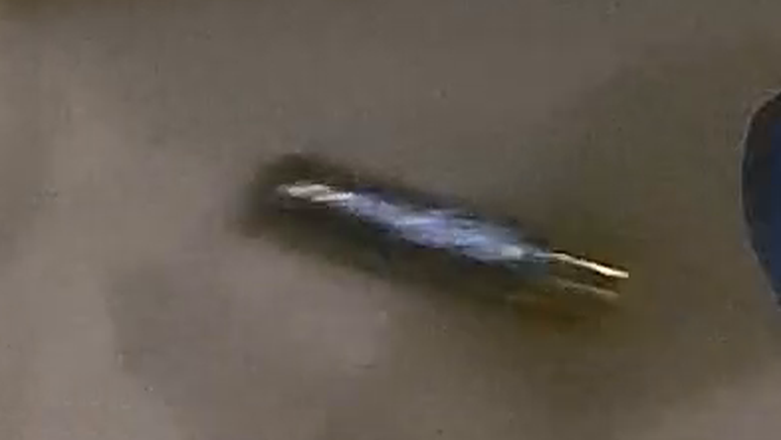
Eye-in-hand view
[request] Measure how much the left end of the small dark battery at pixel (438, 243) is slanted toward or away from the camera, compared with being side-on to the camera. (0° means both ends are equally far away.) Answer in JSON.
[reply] {"direction": "toward", "degrees": 14}
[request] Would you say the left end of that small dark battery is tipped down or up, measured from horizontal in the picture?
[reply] up
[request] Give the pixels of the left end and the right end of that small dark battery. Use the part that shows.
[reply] (255, 180) and (622, 298)
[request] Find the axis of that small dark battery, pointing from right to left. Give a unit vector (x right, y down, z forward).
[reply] (-0.93, -0.32, -0.19)
